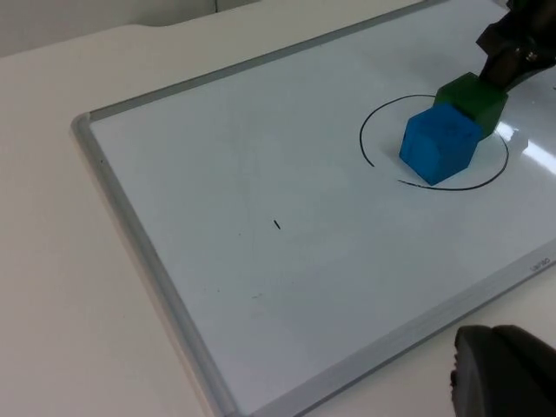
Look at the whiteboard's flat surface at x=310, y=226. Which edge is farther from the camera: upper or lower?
the upper edge

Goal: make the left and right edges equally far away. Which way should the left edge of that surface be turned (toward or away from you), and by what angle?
turn it away from me by 3°

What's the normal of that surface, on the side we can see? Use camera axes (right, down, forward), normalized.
[0.00, -0.66, -0.75]

